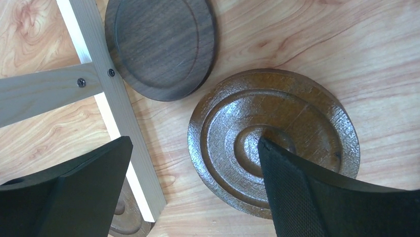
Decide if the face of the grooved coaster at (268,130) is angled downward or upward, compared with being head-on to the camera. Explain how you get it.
Normal (right, down, forward): [-0.31, 0.35, -0.88]
Result: Down.
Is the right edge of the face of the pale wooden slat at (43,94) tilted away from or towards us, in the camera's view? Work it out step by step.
Normal (right, down, forward): [0.92, -0.06, -0.39]
Result: Away.
